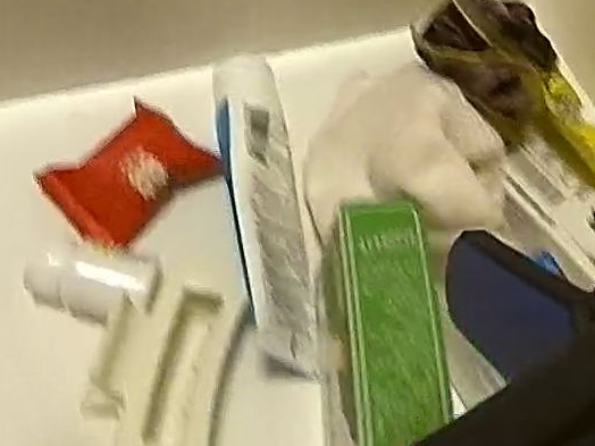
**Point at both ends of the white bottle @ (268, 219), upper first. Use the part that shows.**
(240, 57) and (293, 380)

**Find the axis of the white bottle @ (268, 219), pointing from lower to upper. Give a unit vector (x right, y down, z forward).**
[-0.17, -0.87, 0.47]

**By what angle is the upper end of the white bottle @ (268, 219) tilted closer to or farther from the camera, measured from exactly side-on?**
30° farther

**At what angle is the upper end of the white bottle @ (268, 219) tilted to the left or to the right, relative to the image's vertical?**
9° left

